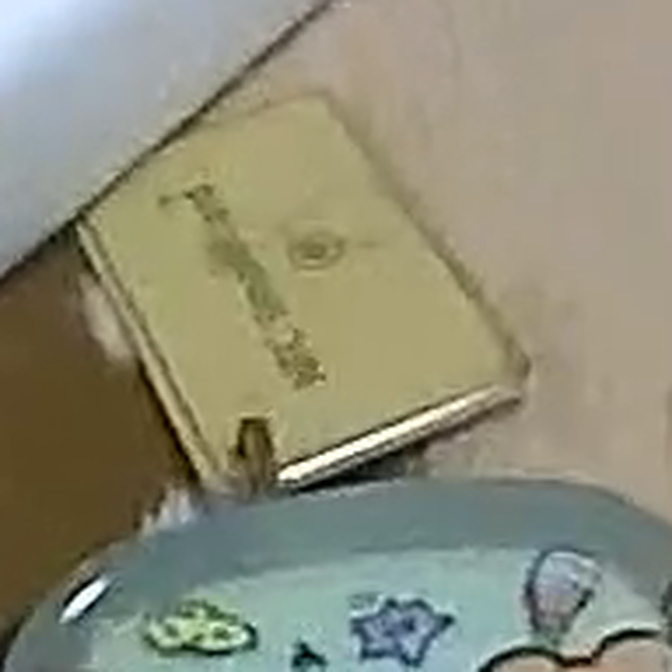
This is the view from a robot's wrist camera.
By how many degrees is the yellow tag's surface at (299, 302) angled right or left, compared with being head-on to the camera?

8° left

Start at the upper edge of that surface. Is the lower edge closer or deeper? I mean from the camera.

closer

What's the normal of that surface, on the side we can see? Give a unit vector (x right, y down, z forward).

x=-0.08, y=-0.72, z=-0.69

